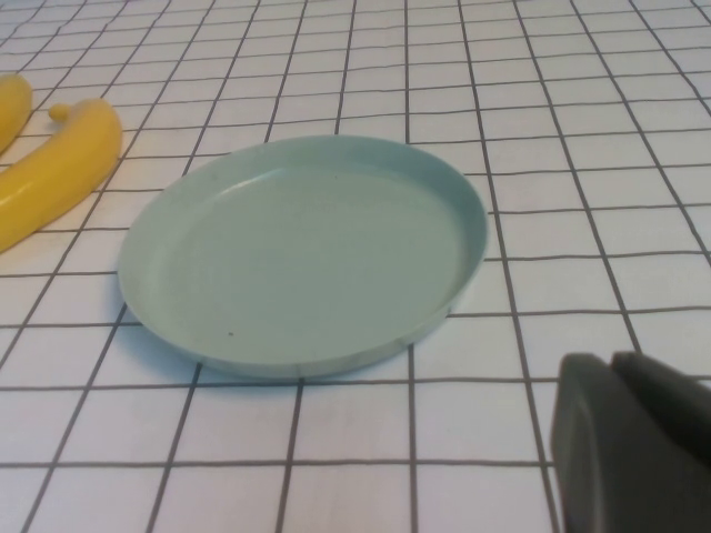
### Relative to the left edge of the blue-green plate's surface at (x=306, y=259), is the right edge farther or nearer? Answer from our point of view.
Nearer

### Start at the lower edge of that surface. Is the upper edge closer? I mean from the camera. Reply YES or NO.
NO

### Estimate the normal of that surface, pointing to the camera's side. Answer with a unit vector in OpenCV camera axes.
[-0.09, -0.73, -0.67]

